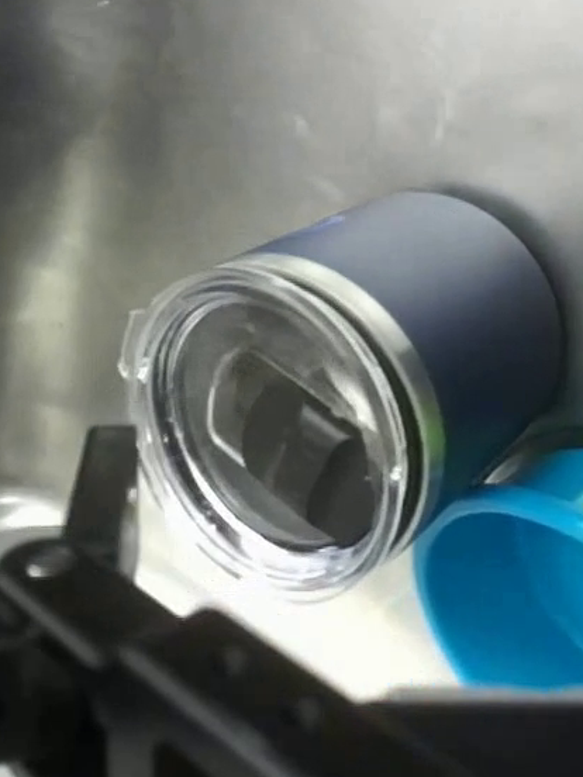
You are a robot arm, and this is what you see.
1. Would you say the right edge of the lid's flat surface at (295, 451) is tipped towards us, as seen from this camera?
yes
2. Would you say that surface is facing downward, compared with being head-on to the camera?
yes
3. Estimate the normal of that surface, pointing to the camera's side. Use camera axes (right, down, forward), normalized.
[-0.54, 0.26, -0.80]
